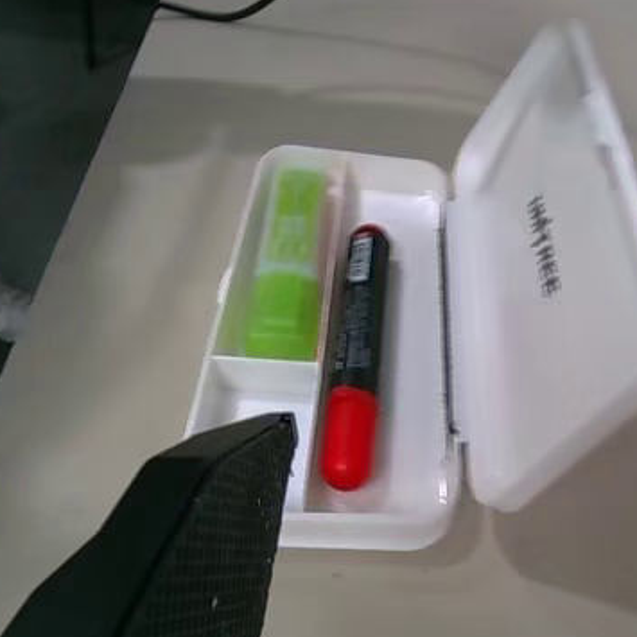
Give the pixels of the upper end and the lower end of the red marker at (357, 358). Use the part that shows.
(372, 224) and (343, 490)
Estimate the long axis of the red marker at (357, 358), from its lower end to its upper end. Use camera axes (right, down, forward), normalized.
x=0.12, y=-0.74, z=0.66
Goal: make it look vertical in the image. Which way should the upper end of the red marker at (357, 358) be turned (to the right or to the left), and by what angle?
turn it 6 degrees to the left
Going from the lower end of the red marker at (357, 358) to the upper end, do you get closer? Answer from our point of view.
no
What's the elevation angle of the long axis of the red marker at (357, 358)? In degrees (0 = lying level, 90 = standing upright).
3 degrees
